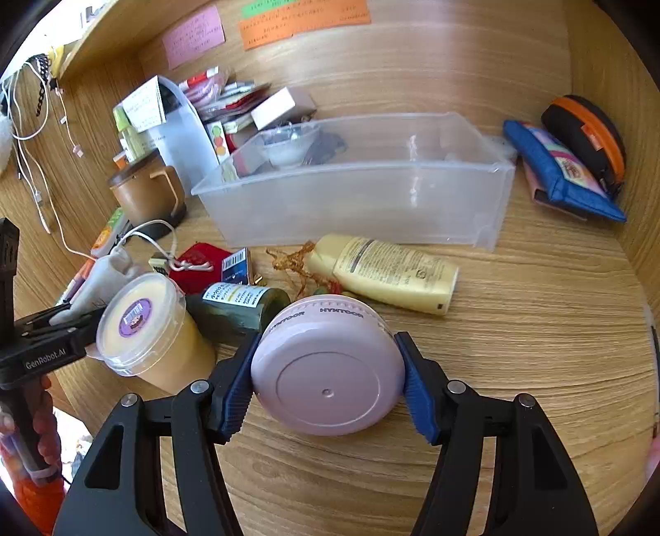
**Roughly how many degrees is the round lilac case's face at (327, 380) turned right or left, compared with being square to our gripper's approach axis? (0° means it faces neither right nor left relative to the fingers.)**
1 degree left

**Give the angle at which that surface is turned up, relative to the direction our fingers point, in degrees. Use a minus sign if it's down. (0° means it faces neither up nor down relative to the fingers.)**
2

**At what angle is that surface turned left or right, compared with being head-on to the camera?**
0 degrees

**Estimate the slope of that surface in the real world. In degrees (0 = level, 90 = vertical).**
57 degrees

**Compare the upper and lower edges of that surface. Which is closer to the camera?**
upper

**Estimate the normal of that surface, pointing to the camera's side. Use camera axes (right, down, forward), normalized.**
[0.01, 0.20, -0.98]

